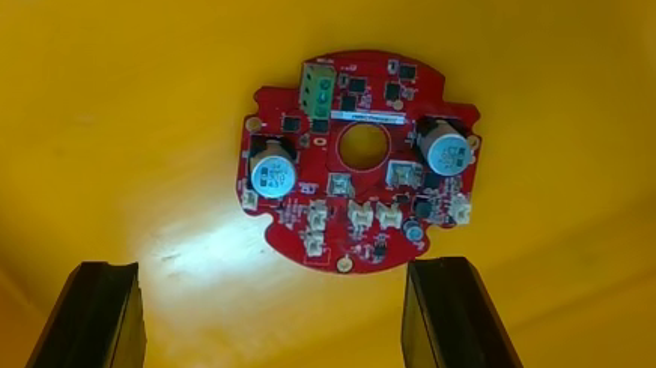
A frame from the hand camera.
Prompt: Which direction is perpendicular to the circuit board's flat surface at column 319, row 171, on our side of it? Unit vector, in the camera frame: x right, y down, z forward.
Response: [0.14, 0.45, -0.88]

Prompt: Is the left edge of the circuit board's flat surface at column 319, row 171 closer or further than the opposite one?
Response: Closer

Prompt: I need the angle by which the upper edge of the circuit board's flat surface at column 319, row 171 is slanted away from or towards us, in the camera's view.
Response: 26 degrees towards

